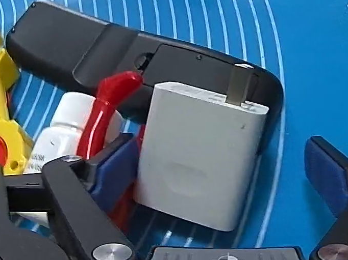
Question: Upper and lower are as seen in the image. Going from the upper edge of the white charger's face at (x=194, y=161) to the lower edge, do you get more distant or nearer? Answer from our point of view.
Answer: More distant

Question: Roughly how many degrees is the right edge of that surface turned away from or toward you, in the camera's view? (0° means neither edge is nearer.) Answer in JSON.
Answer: {"direction": "toward", "degrees": 13}

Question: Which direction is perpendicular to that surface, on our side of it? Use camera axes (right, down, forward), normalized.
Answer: (-0.28, 0.09, -0.96)

